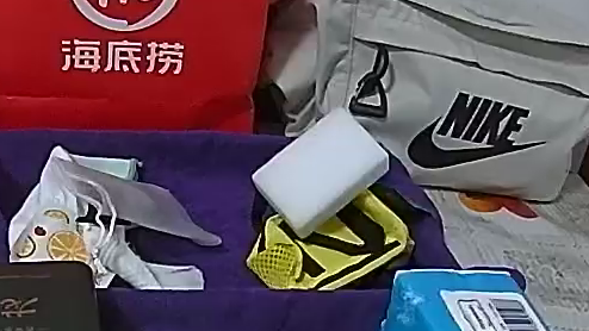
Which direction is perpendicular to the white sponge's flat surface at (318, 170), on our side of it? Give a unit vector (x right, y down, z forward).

(-0.07, -0.30, -0.95)

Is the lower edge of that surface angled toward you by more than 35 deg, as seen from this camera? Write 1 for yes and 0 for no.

0

